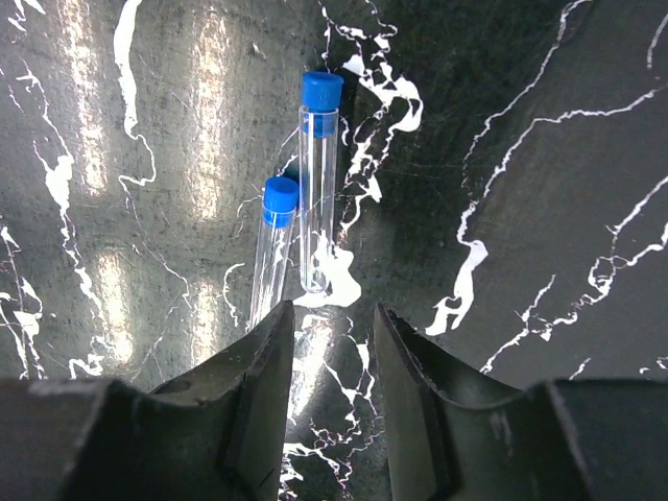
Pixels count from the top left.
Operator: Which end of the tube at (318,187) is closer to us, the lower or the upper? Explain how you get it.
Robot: Ends: lower (314,292); upper (321,73)
Axis, upper to lower (right, down, forward): (-0.05, 0.75, 0.66)
Result: The upper end.
